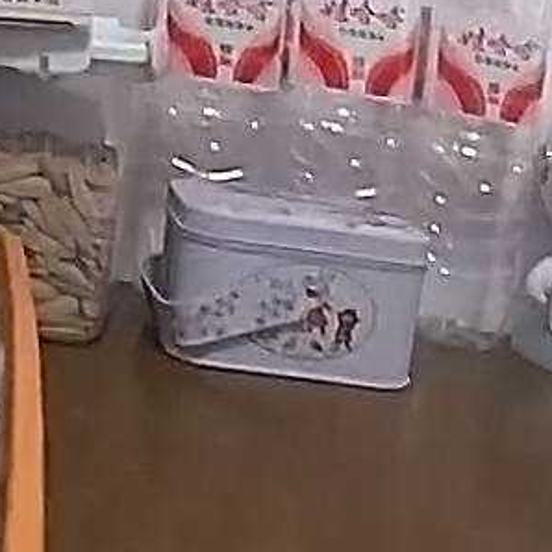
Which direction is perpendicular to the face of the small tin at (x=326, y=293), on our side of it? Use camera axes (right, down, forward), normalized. (0.24, 0.19, -0.95)
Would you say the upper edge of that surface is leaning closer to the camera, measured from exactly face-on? yes
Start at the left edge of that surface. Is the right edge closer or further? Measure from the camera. further
